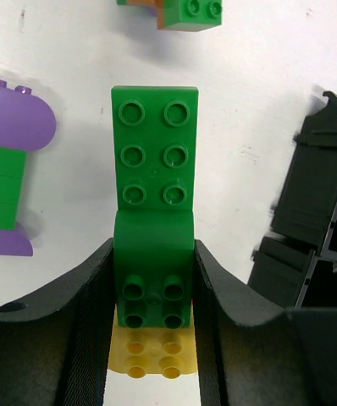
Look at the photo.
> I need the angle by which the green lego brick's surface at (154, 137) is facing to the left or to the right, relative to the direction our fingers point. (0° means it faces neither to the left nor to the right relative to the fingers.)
4° right
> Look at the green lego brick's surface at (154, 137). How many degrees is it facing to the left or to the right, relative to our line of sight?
1° right
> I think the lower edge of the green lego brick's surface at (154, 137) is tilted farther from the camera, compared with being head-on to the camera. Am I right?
Yes
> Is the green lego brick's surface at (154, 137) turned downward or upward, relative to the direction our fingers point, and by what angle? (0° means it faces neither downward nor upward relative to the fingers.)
25° up
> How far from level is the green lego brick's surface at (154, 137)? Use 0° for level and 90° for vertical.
27°
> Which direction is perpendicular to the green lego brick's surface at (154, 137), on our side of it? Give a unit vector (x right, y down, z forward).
x=0.06, y=0.42, z=-0.91
